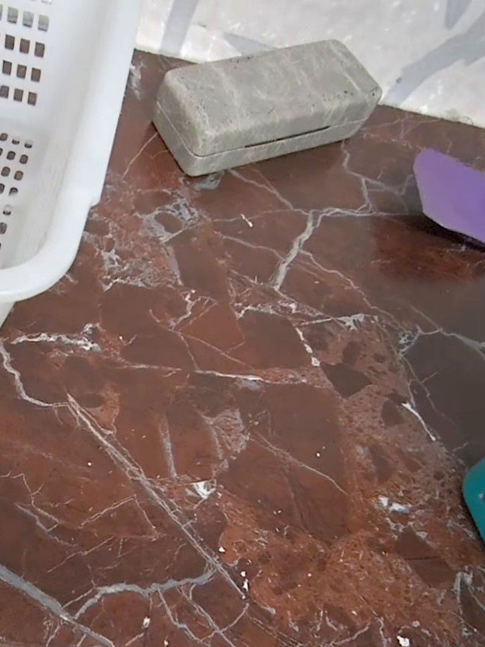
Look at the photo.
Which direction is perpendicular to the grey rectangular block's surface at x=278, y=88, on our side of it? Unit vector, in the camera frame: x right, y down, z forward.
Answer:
(0.44, -0.54, -0.71)
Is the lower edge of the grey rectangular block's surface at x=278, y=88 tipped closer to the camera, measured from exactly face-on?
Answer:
yes
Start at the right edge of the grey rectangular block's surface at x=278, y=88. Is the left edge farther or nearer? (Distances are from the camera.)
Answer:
nearer
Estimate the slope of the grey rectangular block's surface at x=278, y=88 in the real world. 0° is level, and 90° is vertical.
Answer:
1 degree
